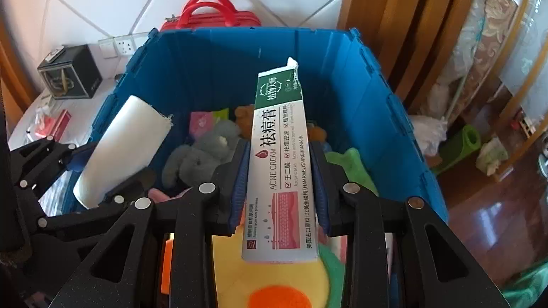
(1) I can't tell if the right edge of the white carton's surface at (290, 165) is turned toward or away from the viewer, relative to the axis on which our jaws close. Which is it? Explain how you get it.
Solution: Normal (right, down, forward): [-0.24, -0.60, -0.76]
Line between the fingertips: [1.00, 0.01, -0.02]
Result: Toward
